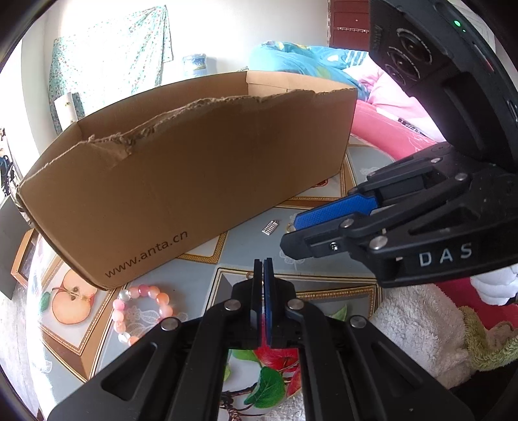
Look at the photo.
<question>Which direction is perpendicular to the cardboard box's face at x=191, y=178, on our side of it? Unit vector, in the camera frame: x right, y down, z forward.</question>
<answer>[0.59, 0.58, -0.56]</answer>
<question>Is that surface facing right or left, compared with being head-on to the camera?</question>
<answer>Right.</answer>
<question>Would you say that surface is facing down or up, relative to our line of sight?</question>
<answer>Down.</answer>
